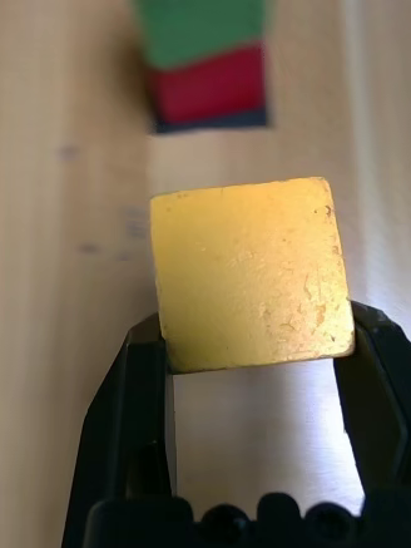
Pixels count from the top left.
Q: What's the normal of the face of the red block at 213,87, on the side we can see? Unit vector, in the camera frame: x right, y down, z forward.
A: x=0.14, y=0.94, z=-0.30
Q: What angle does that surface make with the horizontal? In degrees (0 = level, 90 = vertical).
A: 87°.
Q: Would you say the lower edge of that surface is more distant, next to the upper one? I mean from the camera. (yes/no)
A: Yes.
